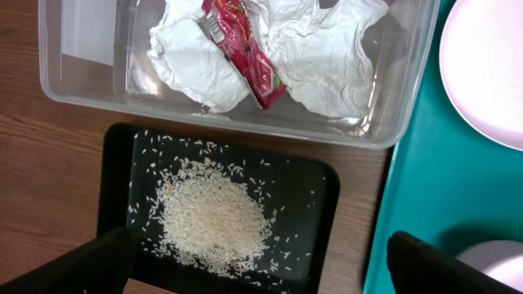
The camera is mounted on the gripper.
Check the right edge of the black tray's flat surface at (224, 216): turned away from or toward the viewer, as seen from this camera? toward the viewer
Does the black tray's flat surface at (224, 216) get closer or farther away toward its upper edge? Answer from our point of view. closer
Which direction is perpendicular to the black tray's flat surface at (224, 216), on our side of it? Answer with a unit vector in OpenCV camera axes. (-0.21, 0.10, -0.97)
